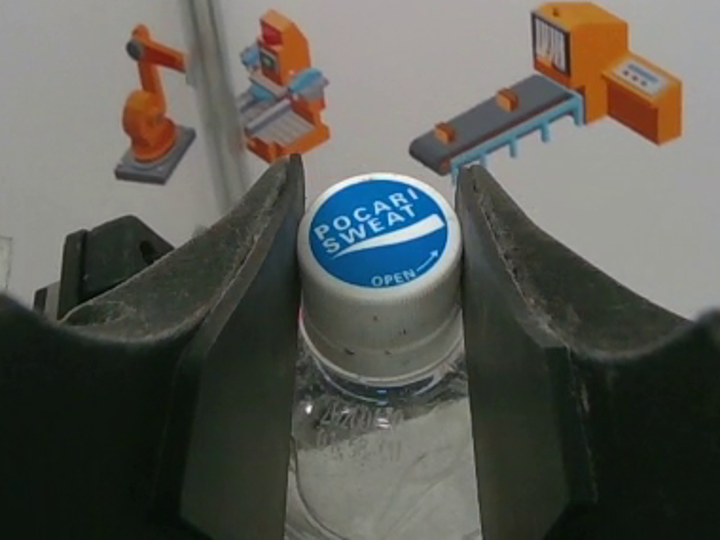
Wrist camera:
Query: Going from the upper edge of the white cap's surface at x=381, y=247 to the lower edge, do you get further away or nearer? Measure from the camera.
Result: nearer
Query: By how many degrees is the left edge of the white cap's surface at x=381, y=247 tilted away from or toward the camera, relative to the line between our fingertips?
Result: 1° away
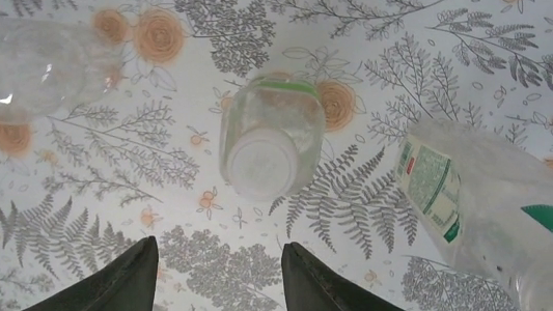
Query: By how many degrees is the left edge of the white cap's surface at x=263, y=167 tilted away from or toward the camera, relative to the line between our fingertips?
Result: 9° away
